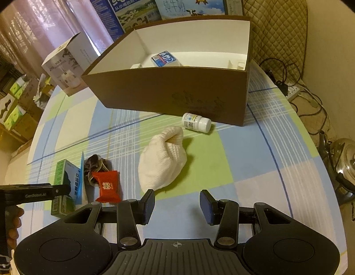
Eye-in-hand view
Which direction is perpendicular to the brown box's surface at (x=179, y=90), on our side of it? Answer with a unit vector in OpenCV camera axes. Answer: x=-0.35, y=0.84, z=-0.41
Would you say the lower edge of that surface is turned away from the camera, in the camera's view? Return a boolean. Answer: true
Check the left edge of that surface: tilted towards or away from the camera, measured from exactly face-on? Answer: away from the camera
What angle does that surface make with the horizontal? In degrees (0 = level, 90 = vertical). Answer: 88°
